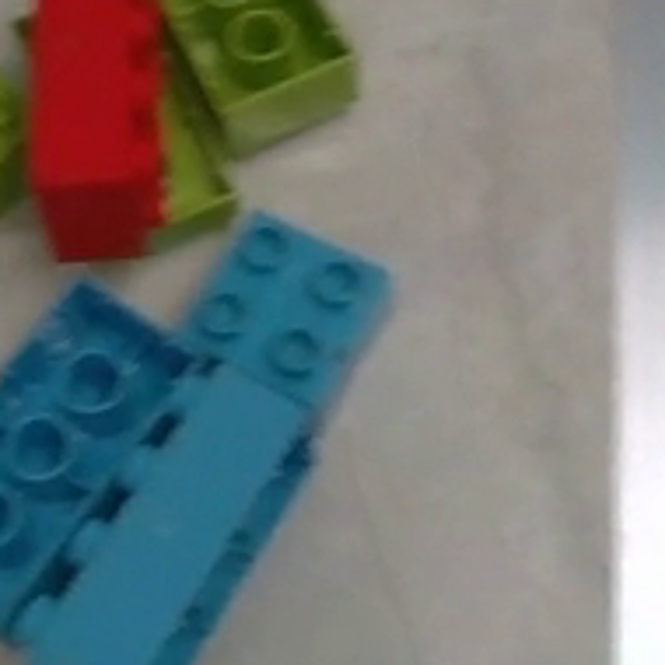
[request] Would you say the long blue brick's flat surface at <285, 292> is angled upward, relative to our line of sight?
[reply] yep
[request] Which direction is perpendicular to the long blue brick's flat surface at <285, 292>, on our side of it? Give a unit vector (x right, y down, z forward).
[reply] (-0.01, -0.38, -0.93)
